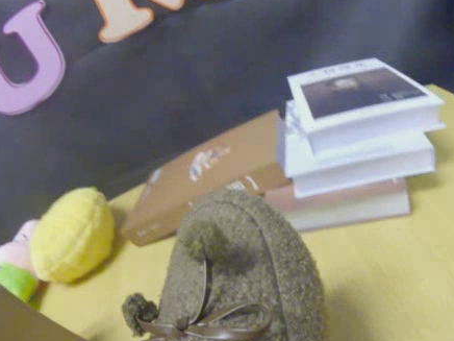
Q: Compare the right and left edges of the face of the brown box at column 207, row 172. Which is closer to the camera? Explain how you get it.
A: Normal (right, down, forward): [-0.55, -0.74, -0.40]
Result: right
